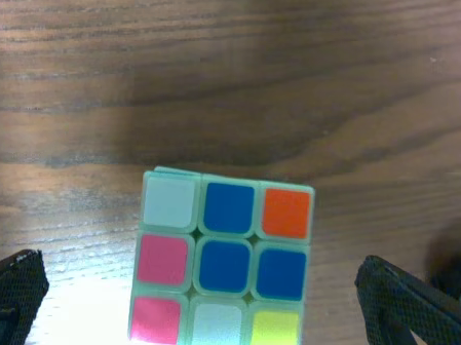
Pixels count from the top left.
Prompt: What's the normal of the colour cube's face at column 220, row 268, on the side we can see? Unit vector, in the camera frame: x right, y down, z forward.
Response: x=0.15, y=0.00, z=-0.99

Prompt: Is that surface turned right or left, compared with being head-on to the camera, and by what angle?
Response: Right by 7°

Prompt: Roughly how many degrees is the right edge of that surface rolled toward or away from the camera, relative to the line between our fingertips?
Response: Away by 3°

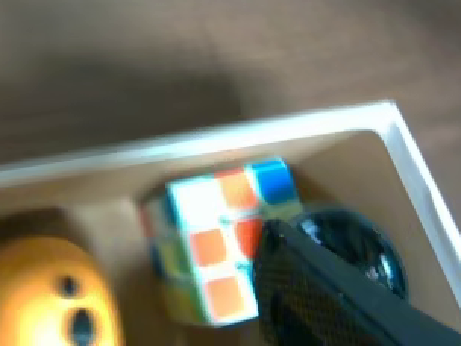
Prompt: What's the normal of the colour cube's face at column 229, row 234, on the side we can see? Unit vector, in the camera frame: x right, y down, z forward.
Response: x=0.37, y=-0.26, z=-0.89

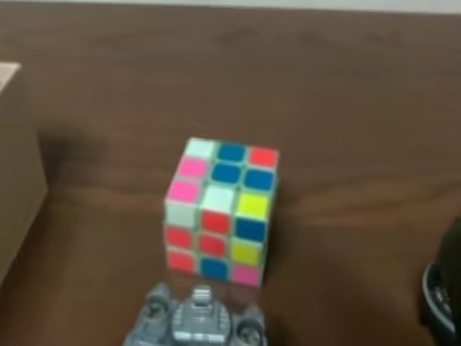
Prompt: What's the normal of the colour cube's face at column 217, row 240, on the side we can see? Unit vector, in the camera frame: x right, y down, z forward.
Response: x=-0.21, y=0.67, z=-0.71

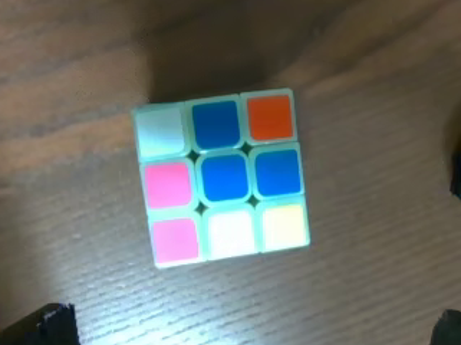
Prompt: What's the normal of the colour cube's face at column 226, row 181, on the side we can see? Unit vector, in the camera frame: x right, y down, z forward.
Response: x=0.06, y=0.09, z=-0.99

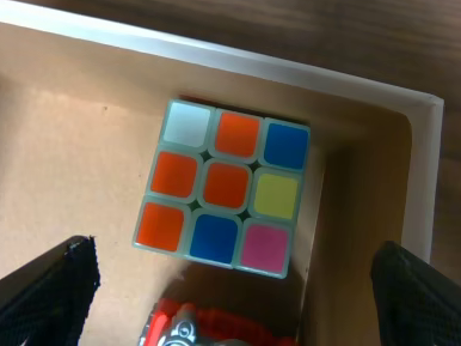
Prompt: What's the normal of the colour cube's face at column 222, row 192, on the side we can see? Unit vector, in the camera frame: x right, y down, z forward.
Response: x=0.03, y=-0.08, z=-1.00

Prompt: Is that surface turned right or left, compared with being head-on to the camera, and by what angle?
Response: 0°

